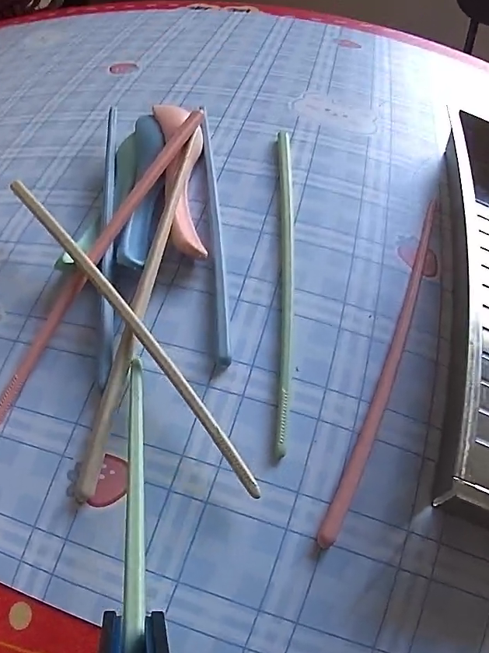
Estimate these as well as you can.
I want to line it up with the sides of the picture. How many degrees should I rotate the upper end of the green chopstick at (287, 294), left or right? 0 deg
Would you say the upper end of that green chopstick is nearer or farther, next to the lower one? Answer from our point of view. Farther
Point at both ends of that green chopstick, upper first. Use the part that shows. (281, 131) and (279, 459)
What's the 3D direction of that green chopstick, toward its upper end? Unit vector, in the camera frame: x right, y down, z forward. (0.07, -0.84, 0.54)
